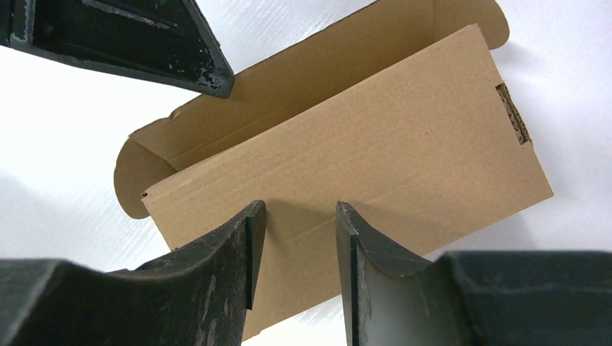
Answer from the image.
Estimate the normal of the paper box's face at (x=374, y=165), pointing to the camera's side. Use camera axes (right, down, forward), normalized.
(-0.06, 0.09, -0.99)
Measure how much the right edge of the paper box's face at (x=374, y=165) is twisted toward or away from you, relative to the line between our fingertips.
2° toward me
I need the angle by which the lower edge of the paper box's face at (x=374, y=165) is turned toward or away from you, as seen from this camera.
4° away from me
